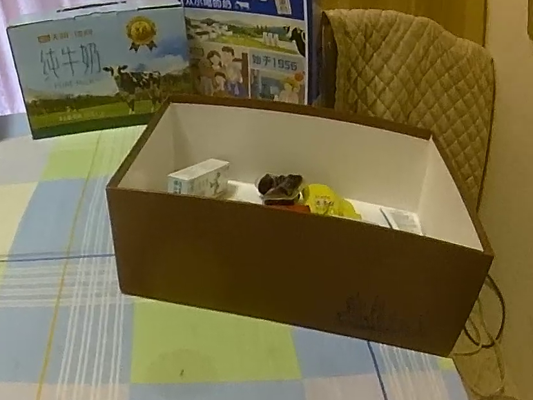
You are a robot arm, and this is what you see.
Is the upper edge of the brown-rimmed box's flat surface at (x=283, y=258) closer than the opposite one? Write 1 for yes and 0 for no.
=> 1
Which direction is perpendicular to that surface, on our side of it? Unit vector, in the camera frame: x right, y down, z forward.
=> [-0.08, 0.51, -0.86]
